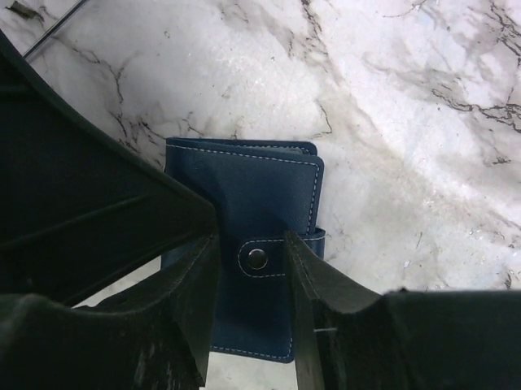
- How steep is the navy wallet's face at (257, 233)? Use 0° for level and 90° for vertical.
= 5°
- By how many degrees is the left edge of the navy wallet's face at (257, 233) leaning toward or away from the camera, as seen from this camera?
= Away from the camera by 3°
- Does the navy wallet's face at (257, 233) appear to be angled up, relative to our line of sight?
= Nope
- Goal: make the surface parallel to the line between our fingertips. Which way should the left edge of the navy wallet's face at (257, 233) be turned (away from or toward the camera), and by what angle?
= Turn it toward the camera by 1°
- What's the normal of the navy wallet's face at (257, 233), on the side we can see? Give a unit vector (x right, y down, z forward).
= [-0.04, 0.10, -0.99]
